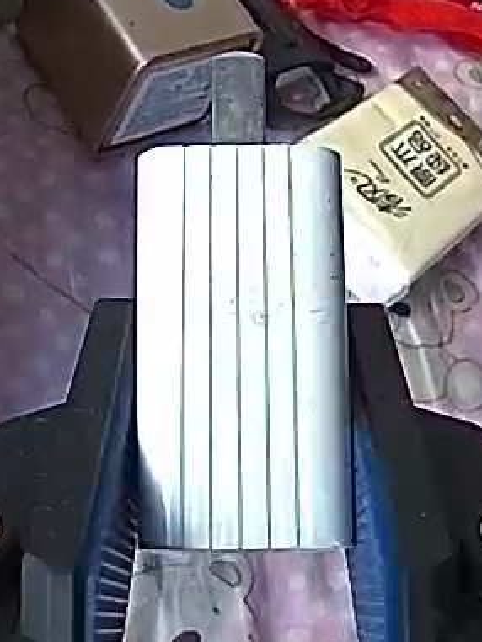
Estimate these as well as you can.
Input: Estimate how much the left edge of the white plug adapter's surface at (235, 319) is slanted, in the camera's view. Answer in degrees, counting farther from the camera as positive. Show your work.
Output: Normal (right, down, forward): x=-0.01, y=-0.17, z=-0.99
Result: 1
